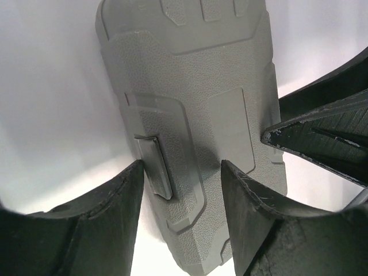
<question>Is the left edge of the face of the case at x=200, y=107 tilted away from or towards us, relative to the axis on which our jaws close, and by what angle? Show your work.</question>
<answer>Normal (right, down, forward): [0.53, 0.14, -0.83]
Line between the fingertips: [1.00, -0.01, -0.01]
Result: 33 deg towards</answer>
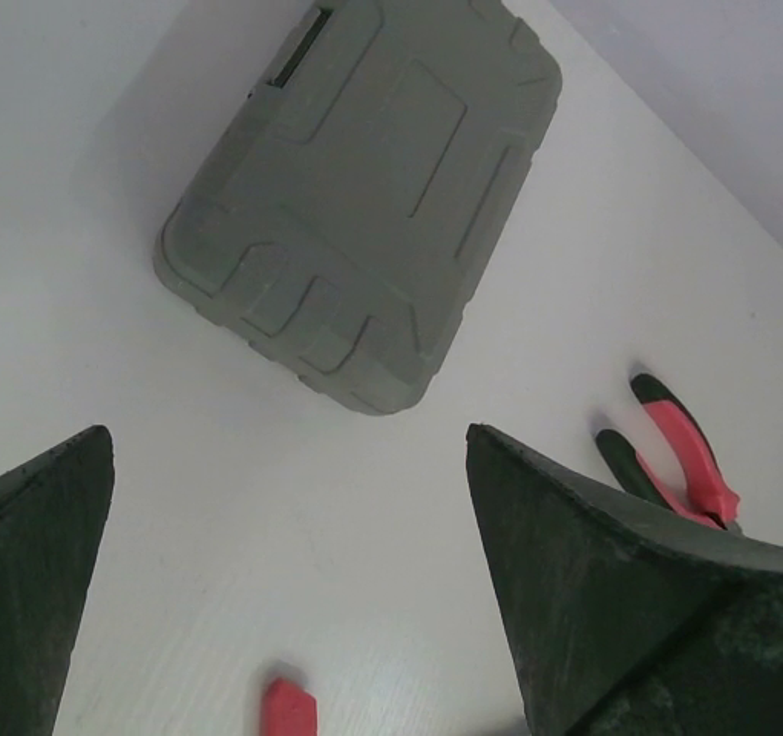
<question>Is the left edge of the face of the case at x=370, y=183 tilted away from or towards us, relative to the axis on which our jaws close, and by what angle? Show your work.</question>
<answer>Normal (right, down, forward): [0.54, -0.09, -0.84]
Line between the fingertips: [0.99, -0.01, 0.15]
Result: 24 deg towards</answer>
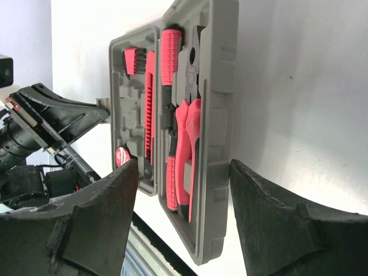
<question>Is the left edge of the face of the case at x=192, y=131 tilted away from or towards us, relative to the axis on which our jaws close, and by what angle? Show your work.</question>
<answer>Normal (right, down, forward): [-0.92, 0.03, -0.38]
Line between the fingertips: [1.00, 0.00, 0.00]
Result: 68 deg away</answer>
